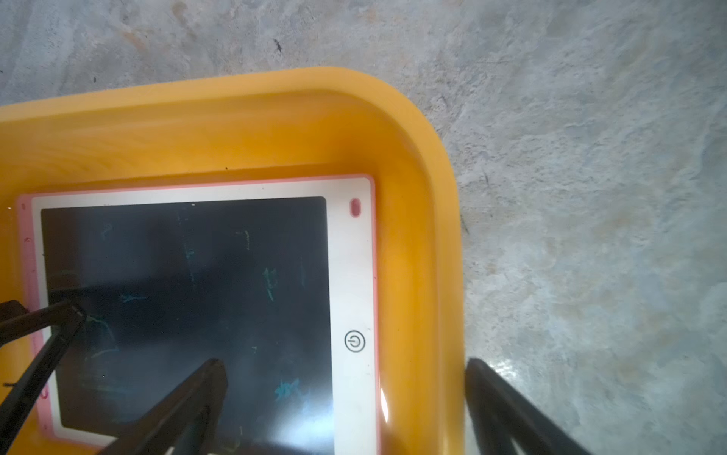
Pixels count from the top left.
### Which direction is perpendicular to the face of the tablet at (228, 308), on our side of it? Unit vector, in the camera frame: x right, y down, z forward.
(-0.11, 0.07, -0.99)

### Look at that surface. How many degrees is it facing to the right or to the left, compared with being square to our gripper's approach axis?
left by 10 degrees

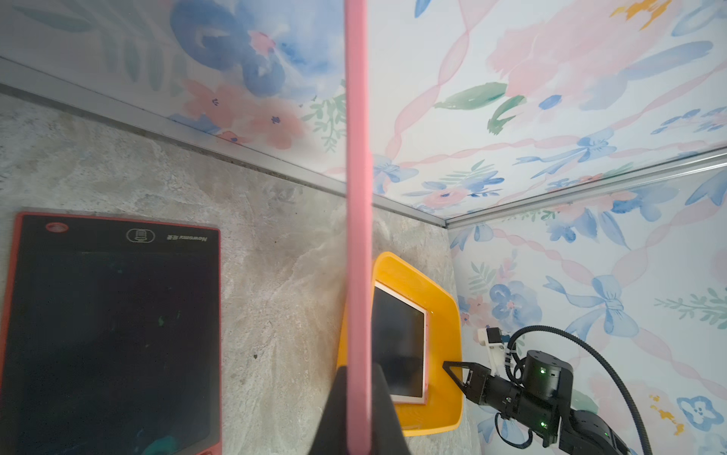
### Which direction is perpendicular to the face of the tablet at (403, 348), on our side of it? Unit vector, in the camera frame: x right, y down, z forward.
(0.77, -0.20, -0.61)

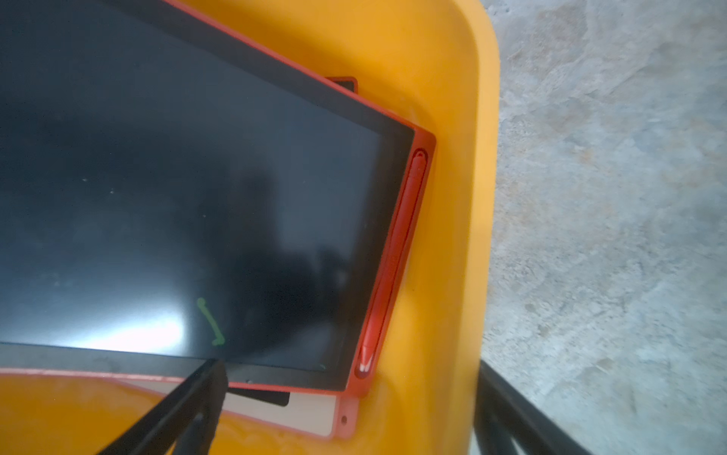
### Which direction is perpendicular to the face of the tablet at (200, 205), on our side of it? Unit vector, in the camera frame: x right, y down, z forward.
(0.29, 0.06, -0.96)

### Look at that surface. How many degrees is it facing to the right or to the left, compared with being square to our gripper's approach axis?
right by 15 degrees

